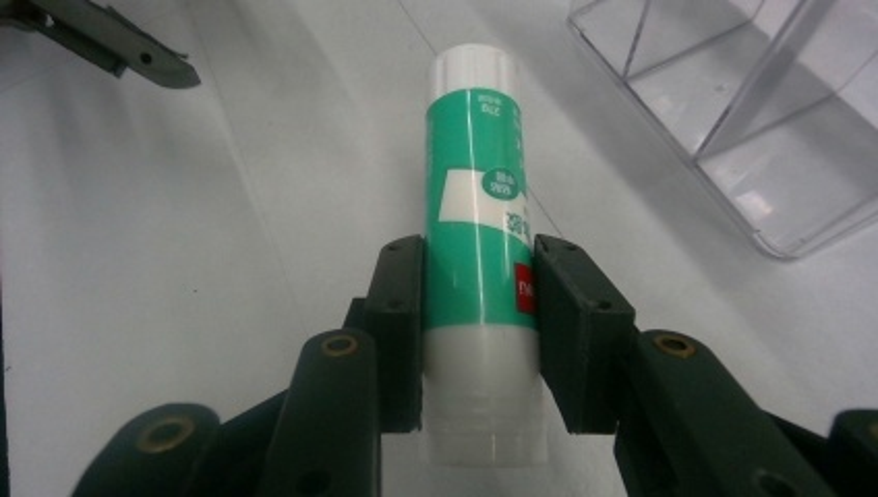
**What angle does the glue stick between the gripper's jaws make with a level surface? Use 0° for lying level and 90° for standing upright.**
1 deg

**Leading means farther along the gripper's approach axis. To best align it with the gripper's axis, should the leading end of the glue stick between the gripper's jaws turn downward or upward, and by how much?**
turn it 51 deg downward

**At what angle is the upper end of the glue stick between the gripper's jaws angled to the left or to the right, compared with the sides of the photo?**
1 deg to the left

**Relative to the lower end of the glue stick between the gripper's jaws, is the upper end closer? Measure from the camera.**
no

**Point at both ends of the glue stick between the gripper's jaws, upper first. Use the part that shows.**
column 474, row 45 and column 483, row 465

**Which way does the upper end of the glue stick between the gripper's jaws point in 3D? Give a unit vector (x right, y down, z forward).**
x=0.01, y=-0.94, z=0.35

